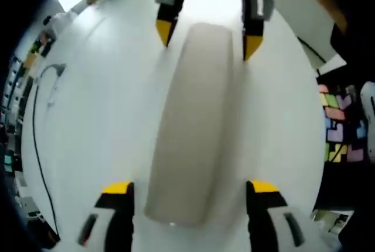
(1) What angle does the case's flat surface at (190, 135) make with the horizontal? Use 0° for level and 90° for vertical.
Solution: 1 degree.
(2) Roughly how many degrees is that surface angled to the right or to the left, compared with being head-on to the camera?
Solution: 1 degree right.
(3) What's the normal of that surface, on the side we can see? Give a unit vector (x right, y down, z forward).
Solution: (0.00, -0.18, -0.98)
